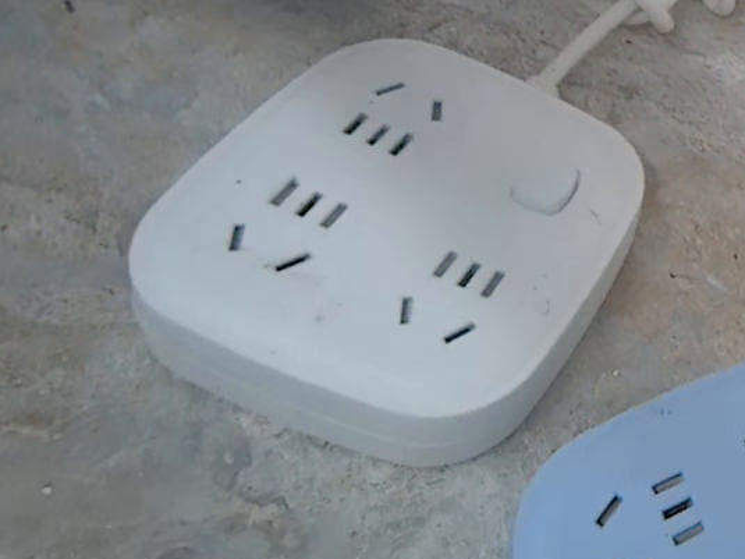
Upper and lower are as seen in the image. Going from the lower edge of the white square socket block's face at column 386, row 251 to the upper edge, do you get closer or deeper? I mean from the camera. deeper
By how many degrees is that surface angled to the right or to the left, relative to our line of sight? 2 deg left
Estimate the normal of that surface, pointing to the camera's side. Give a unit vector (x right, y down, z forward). [-0.04, -0.52, -0.85]
